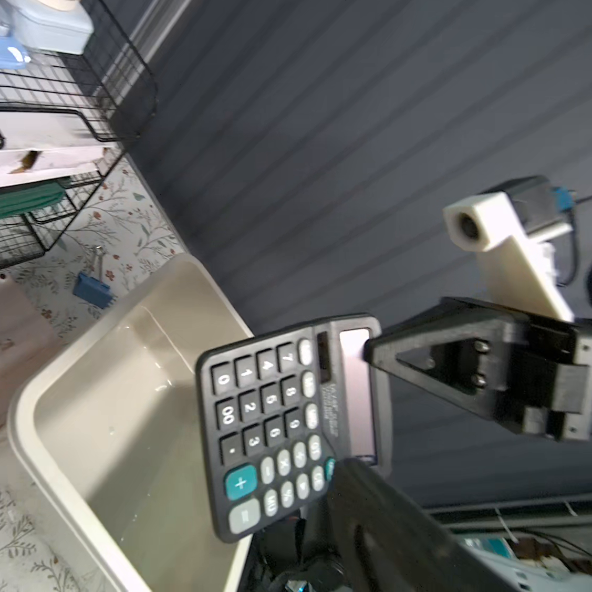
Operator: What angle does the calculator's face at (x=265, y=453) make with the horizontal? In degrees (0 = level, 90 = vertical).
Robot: 39°
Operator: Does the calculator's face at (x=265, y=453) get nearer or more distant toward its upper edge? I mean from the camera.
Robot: nearer
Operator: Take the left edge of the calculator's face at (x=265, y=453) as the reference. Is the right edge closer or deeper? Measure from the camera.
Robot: deeper
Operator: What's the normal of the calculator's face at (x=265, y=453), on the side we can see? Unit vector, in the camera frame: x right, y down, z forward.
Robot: x=0.64, y=0.07, z=-0.76
